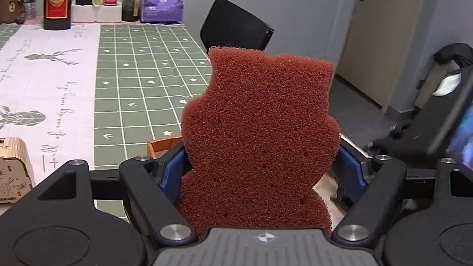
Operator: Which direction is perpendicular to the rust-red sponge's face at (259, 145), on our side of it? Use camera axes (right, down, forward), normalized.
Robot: (-0.02, 0.20, -0.98)
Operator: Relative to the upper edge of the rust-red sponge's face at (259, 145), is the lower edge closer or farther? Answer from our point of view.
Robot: farther
